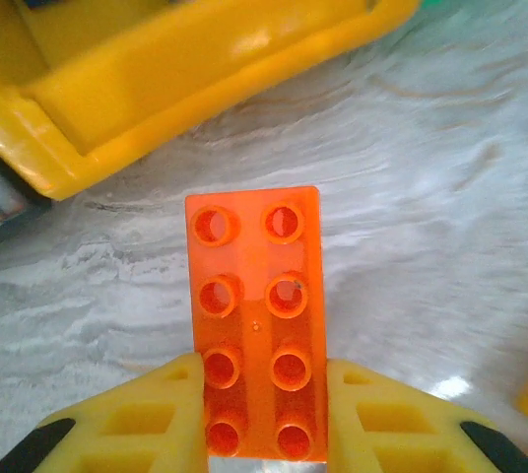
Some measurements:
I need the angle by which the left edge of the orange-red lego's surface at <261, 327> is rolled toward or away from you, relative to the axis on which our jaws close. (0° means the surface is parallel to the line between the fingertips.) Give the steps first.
Normal (right, down, forward): (-0.15, 0.01, -0.99)
Line between the fingertips: (1.00, 0.00, -0.01)
Result: Away from me by 8 degrees.
